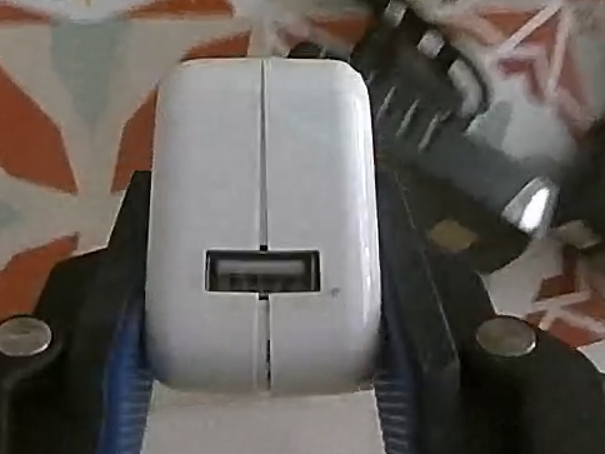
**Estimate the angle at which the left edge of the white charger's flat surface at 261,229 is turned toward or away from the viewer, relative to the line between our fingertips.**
0°

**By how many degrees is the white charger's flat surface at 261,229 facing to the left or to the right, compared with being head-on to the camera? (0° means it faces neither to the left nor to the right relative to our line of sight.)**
Right by 1°

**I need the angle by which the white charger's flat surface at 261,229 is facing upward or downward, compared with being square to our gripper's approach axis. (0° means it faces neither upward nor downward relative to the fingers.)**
Up by 38°

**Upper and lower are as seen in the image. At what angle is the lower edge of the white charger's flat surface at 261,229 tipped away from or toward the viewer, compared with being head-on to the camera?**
Toward by 6°

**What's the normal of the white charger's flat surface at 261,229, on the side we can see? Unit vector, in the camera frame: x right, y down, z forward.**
(0.06, -0.10, -0.99)

